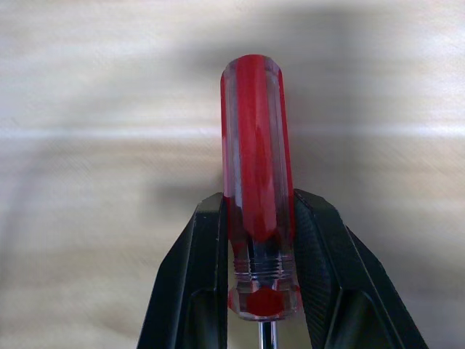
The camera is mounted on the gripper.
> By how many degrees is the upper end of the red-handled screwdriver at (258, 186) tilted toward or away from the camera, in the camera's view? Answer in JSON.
{"direction": "away", "degrees": 8}
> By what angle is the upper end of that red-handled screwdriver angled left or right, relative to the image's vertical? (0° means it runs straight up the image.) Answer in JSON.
{"direction": "left", "degrees": 5}
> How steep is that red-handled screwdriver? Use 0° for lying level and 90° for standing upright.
6 degrees
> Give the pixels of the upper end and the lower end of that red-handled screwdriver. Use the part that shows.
(247, 55) and (268, 322)
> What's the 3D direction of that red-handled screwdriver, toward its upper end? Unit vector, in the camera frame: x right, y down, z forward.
(-0.06, -0.99, 0.16)
